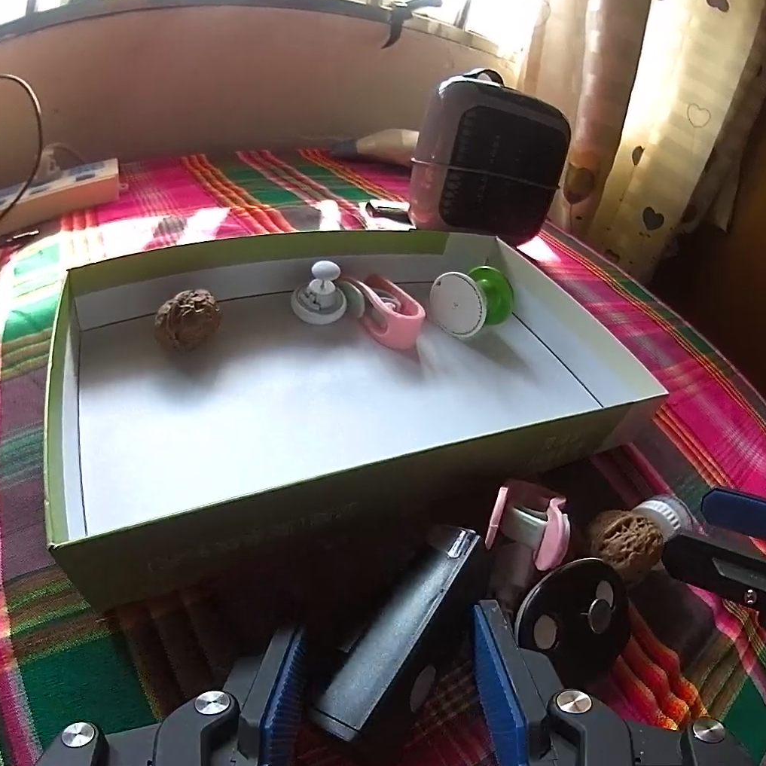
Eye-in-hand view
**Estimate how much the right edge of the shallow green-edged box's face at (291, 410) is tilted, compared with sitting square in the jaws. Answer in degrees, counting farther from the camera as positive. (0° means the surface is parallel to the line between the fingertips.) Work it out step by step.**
Normal (right, down, forward): x=0.22, y=-0.74, z=-0.63
Line between the fingertips: x=1.00, y=0.01, z=-0.01
Result: 13

